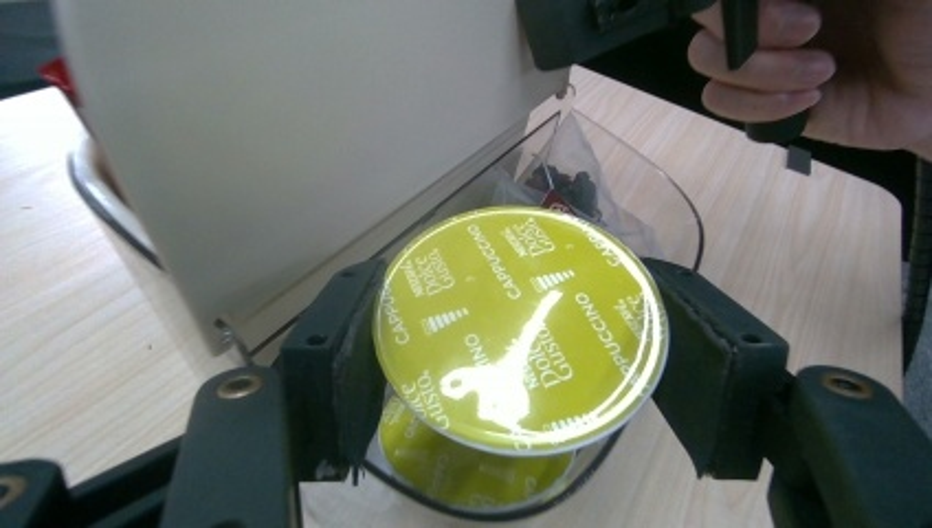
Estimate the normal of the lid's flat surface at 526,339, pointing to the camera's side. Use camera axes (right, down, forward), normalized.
[-0.09, -0.60, -0.80]
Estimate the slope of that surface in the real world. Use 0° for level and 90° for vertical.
14°.
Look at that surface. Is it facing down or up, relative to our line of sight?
Up.
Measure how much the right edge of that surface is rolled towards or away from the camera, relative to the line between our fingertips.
Towards by 5°.
